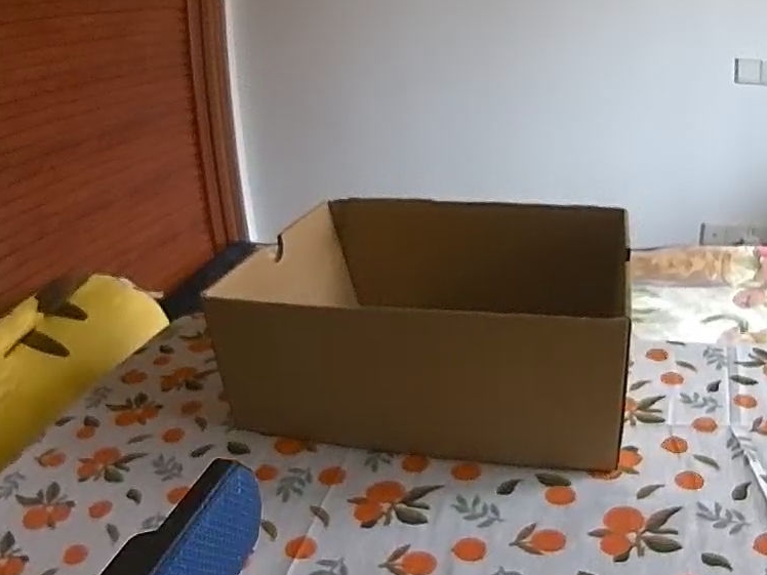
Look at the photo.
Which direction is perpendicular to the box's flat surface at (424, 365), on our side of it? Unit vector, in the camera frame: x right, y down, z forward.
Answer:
(-0.32, 0.45, -0.84)
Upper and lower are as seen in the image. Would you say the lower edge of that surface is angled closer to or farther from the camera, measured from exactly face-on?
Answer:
Farther from the camera
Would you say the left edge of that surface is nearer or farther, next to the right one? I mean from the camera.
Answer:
Farther
